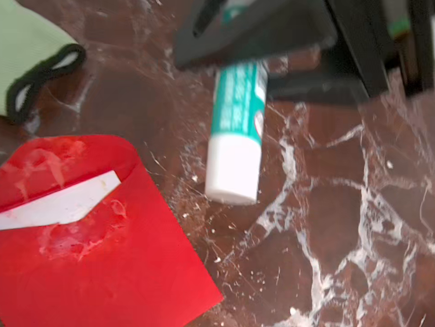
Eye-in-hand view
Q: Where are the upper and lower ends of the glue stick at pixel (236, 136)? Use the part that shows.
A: (244, 57) and (229, 203)
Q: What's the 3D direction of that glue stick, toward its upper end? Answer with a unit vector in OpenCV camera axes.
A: (0.14, -0.96, 0.26)
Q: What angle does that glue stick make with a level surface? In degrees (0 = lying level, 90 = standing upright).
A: 21 degrees
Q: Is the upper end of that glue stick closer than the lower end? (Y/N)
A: N
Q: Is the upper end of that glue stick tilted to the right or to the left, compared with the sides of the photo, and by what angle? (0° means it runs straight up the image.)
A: 6 degrees to the right
